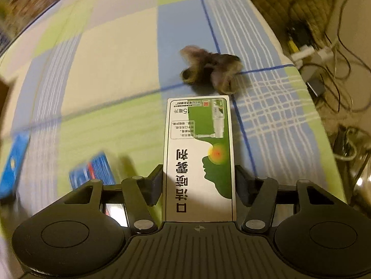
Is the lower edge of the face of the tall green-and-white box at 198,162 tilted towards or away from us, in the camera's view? towards
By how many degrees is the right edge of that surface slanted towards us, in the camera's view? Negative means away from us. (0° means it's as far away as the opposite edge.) 1
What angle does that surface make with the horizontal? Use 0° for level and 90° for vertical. 6 deg
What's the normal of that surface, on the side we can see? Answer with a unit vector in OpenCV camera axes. [-0.08, -0.36, -0.93]
